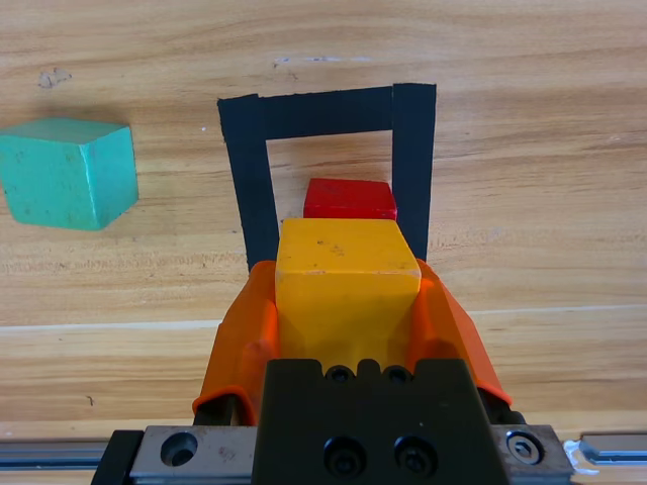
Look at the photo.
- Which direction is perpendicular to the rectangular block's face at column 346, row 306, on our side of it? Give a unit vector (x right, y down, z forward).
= [0.04, 0.43, -0.90]
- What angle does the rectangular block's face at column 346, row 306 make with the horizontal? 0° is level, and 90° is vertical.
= 5 deg.
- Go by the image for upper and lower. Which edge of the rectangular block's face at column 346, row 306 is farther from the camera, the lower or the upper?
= Lower.
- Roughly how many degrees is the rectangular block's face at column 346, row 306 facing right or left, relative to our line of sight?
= Right by 6 deg.
